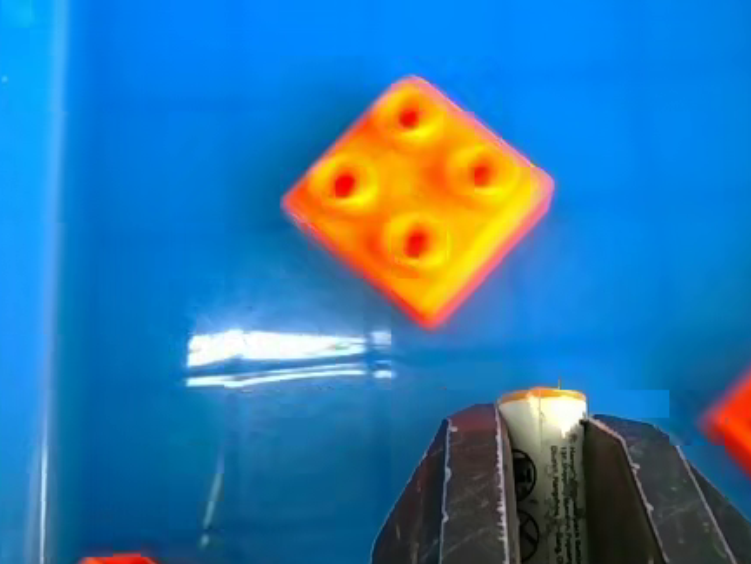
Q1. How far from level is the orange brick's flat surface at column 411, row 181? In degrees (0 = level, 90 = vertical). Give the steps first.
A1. Normal (right, down, forward): (-0.21, -0.42, -0.89)
Up: (-0.13, -0.40, -0.91)
Result: 5 deg

